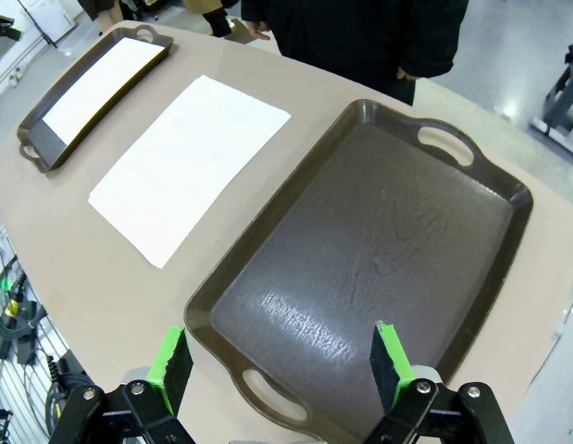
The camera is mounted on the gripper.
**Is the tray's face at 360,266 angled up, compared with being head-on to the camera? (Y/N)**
Y

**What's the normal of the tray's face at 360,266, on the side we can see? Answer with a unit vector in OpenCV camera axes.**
x=-0.16, y=-0.41, z=-0.90

